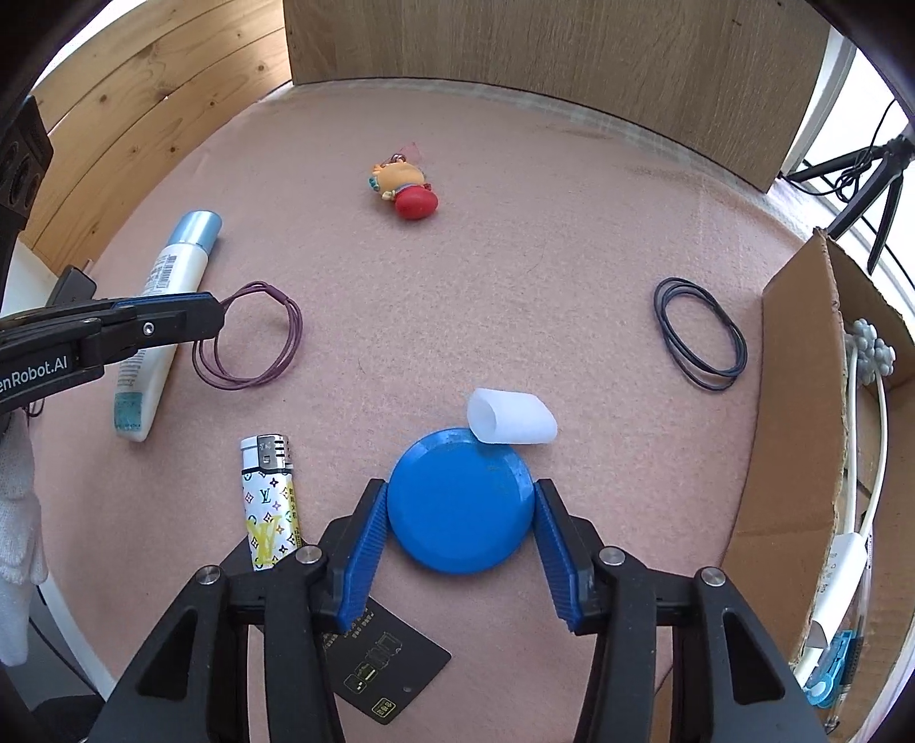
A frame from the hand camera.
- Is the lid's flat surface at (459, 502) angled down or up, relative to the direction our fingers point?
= Up
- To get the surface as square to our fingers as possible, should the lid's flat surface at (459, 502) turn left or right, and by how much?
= Turn it right by 3°
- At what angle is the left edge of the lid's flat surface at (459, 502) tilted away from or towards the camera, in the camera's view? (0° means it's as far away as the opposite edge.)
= Away by 3°
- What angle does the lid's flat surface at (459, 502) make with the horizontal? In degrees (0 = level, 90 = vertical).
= 4°
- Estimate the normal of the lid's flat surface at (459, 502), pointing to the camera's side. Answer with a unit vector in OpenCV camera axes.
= [-0.05, -0.31, -0.95]
